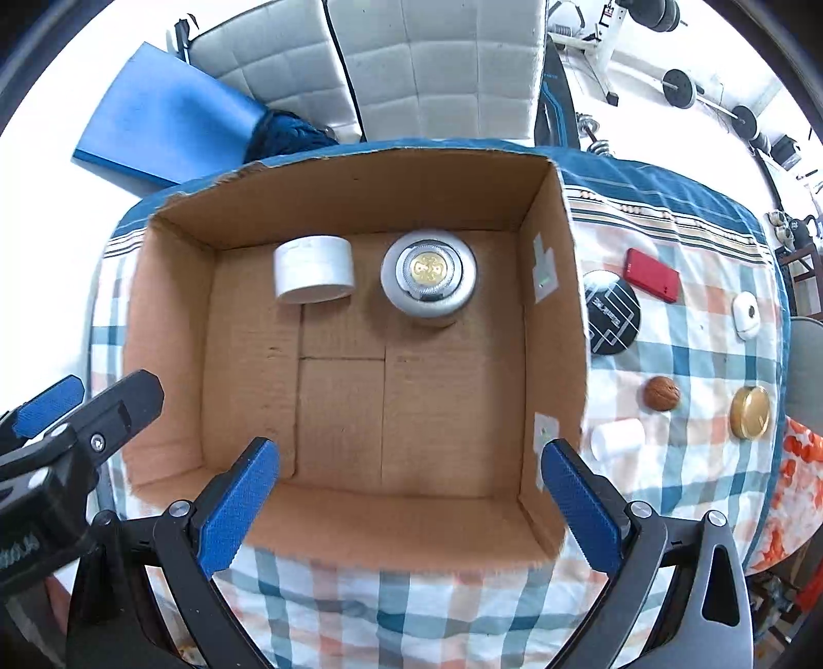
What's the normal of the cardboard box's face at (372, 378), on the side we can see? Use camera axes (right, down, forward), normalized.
x=-0.10, y=-0.15, z=-0.98
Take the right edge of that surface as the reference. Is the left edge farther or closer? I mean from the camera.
farther
